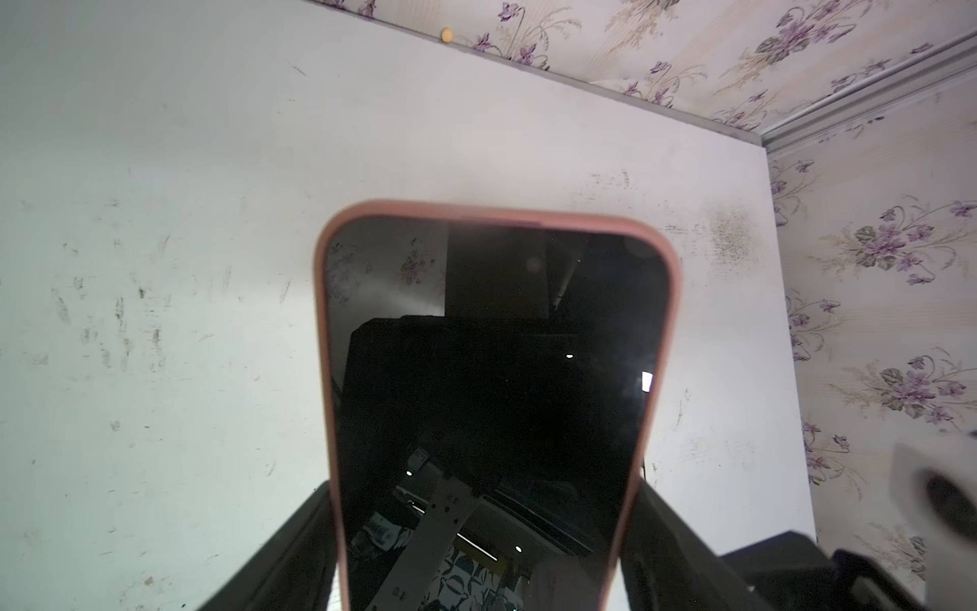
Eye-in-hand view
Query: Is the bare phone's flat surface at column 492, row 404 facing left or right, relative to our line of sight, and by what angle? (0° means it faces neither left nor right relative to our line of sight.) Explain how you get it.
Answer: Normal (right, down, forward): x=0.02, y=0.31, z=-0.95
Result: Right by 2°.
